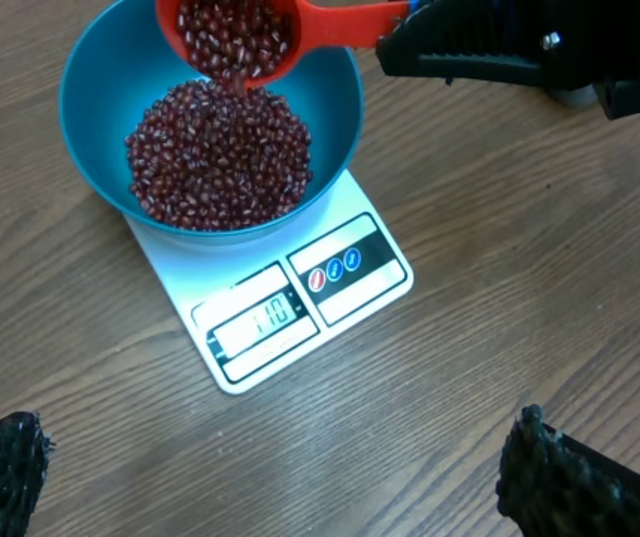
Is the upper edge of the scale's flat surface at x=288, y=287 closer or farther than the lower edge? Farther
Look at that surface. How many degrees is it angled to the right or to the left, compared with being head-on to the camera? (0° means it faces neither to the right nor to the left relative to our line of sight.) Right by 7 degrees
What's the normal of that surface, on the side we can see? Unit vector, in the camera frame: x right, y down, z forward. x=0.18, y=-0.19, z=-0.96
